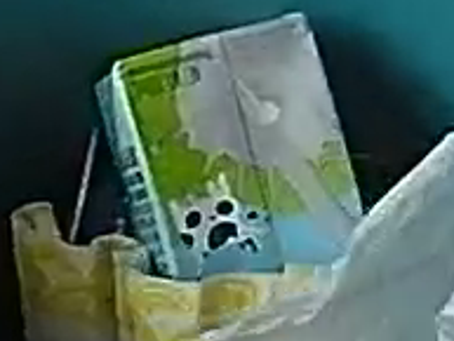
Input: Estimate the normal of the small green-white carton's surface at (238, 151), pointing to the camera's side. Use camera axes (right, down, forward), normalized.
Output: [0.19, -0.05, -0.98]
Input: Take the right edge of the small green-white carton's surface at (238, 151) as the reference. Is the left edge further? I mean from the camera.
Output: no
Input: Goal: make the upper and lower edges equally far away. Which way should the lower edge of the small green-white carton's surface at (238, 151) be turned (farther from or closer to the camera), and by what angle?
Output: turn it 4 degrees farther from the camera
